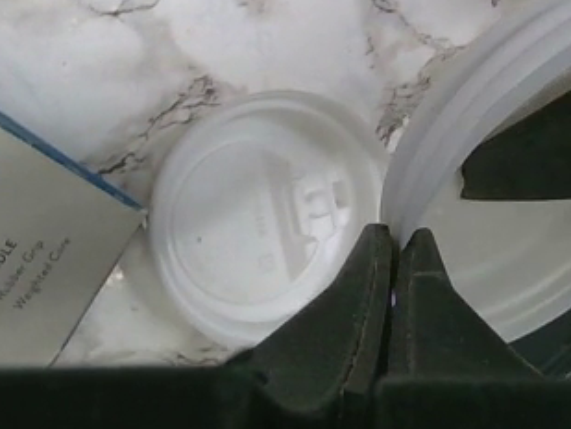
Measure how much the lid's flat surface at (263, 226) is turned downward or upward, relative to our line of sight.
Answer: down by 10 degrees
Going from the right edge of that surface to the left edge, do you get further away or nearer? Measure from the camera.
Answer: nearer
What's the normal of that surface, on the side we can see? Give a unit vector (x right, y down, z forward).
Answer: [0.46, 0.14, -0.88]
